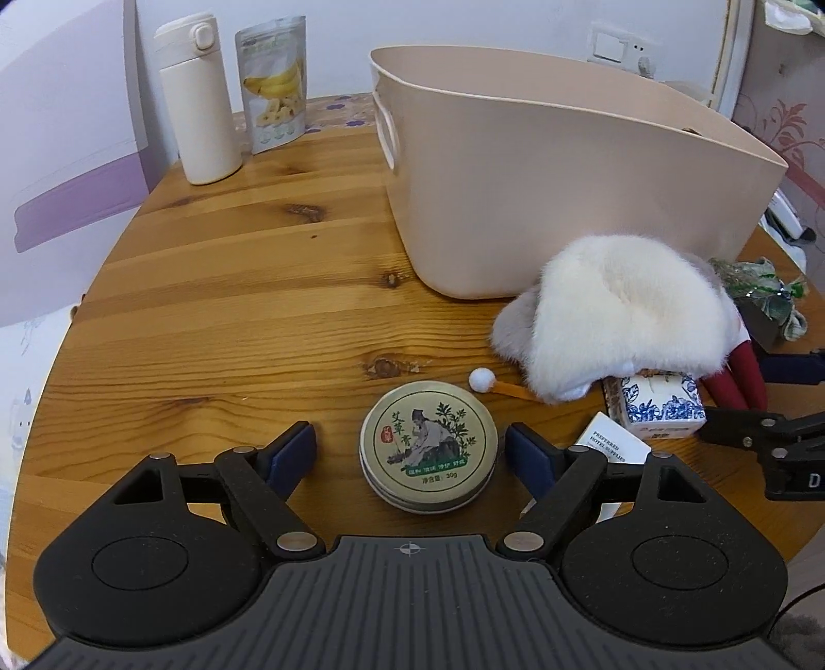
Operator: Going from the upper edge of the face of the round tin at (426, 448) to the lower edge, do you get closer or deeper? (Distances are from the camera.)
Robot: closer
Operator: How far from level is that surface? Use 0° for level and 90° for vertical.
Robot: 2 degrees
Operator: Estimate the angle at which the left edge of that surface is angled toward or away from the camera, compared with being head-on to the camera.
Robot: toward by 2 degrees
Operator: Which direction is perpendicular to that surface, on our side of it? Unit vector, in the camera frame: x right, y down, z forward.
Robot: [0.00, -0.63, -0.78]
